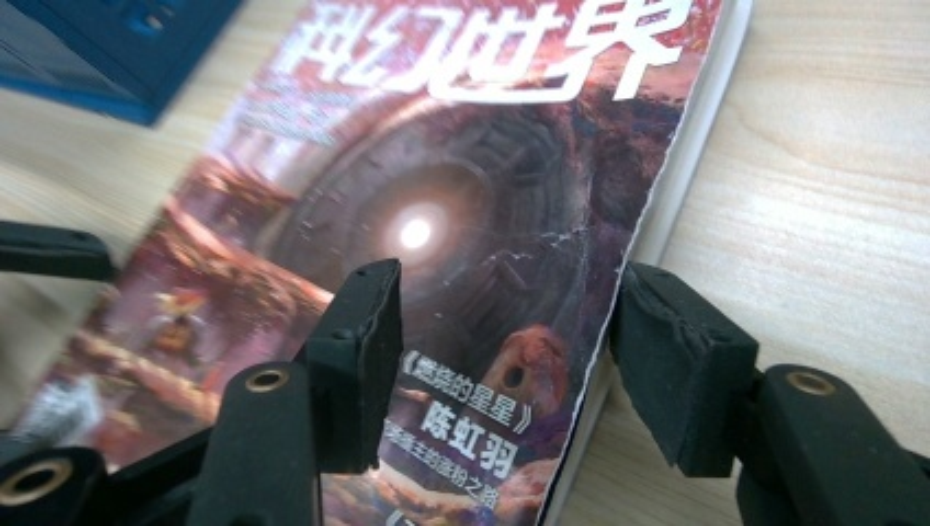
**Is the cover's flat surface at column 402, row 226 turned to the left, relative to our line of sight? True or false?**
true

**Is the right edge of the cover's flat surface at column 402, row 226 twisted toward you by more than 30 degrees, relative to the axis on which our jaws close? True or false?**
false

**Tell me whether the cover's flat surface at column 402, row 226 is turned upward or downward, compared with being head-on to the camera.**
upward

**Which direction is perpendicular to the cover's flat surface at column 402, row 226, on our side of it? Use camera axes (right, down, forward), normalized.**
[-0.32, -0.40, -0.86]

